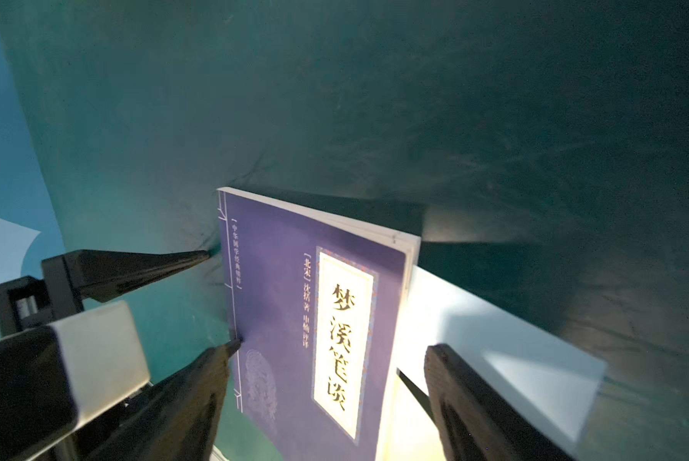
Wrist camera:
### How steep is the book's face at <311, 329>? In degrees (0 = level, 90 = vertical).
2 degrees.

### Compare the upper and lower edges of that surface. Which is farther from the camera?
Lower.

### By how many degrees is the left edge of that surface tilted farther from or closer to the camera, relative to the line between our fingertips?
34 degrees farther.

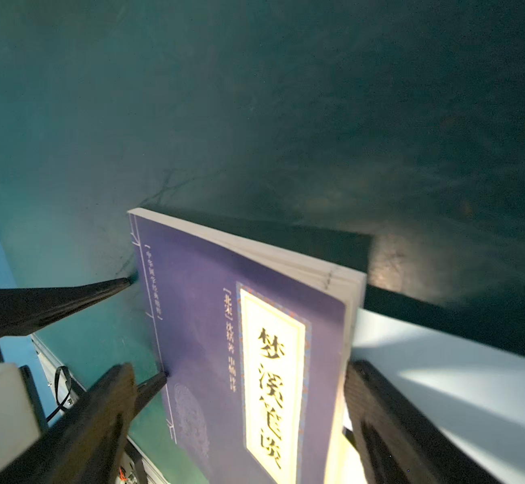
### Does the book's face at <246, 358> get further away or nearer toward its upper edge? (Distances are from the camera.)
Nearer.

